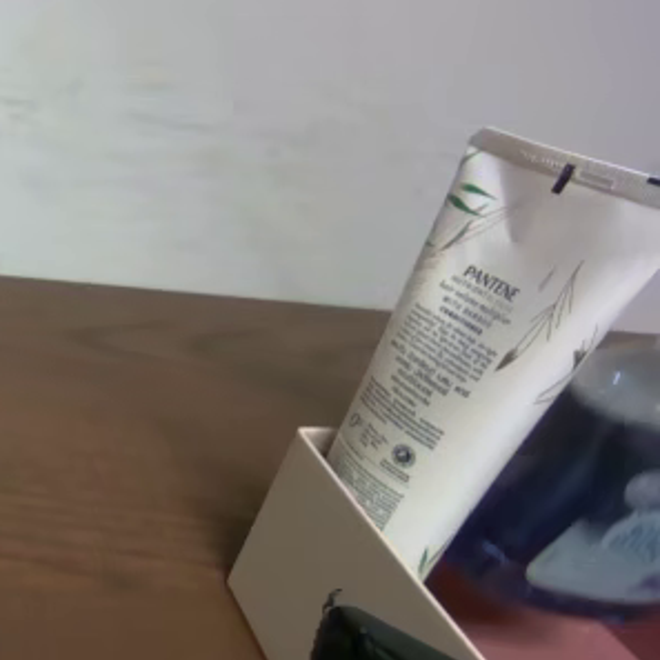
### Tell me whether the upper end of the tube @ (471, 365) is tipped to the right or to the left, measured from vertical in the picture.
To the right

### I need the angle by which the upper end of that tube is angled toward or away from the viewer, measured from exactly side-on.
13° toward the viewer

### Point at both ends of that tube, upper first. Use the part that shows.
(598, 148) and (365, 549)

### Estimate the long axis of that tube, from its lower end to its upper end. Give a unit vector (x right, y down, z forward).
(0.37, -0.90, -0.23)

